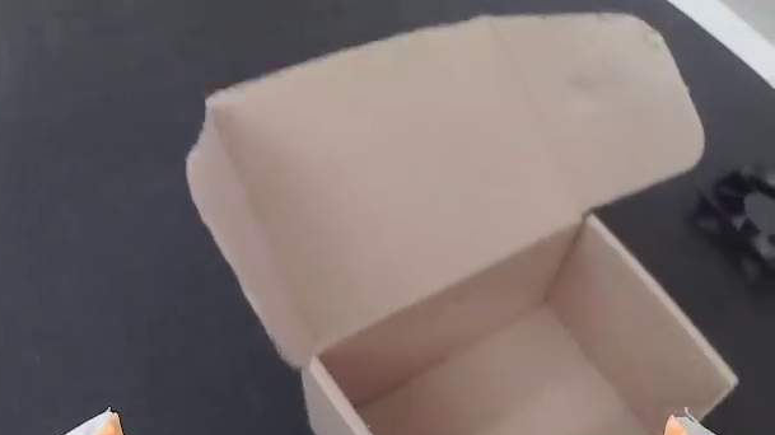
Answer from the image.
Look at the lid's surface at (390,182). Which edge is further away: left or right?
The right edge.
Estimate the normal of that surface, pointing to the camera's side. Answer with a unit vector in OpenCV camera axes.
x=0.39, y=-0.15, z=-0.91
